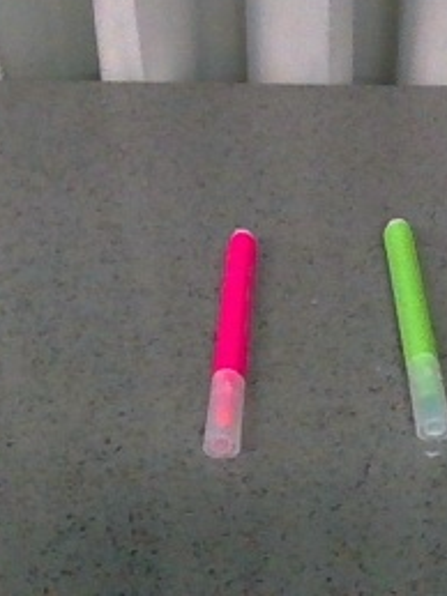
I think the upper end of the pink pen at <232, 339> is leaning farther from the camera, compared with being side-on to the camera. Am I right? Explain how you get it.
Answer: Ends: upper <244, 229>; lower <219, 457>
Axis, lower to upper (right, down, forward): (0.09, -0.70, 0.70)
Result: Yes
